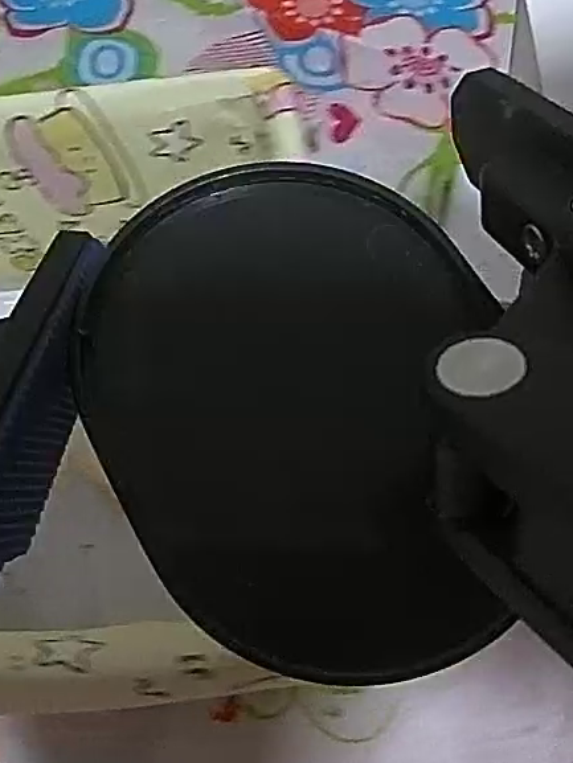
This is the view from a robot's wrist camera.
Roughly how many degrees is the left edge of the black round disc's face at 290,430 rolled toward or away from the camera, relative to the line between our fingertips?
0 deg
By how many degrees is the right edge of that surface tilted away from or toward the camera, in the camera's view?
Toward by 1 deg
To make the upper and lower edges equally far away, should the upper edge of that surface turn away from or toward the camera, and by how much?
Turn it toward the camera by 9 deg
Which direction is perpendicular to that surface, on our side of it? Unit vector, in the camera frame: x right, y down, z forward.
x=-0.02, y=-0.22, z=-0.98
